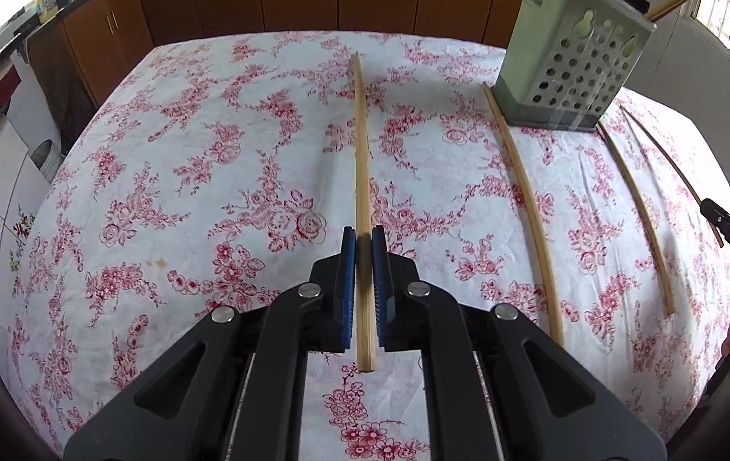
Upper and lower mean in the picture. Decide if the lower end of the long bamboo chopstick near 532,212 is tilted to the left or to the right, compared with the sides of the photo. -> Right
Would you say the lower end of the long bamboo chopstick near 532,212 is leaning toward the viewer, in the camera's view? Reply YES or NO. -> YES
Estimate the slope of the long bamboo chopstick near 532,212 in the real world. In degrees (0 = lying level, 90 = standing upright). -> 0°
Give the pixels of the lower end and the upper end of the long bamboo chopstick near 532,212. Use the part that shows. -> 557,347 and 483,82
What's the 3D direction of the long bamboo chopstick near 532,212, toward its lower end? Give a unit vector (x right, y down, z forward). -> x=-0.05, y=0.89, z=-0.44
